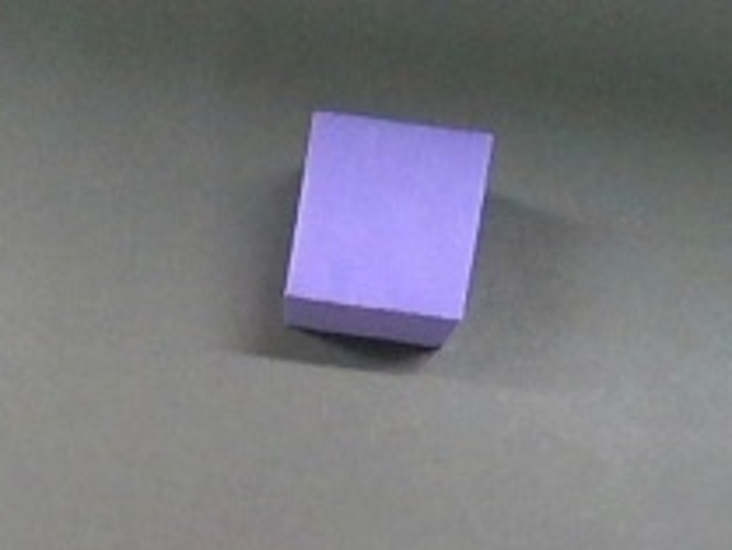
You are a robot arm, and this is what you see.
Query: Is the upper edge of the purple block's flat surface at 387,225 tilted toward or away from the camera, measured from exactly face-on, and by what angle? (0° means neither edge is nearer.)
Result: Away by 13 degrees
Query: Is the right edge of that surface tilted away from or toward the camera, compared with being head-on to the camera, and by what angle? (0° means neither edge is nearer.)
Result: 0 degrees
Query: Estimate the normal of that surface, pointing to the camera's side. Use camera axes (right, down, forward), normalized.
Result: (-0.01, -0.20, -0.98)
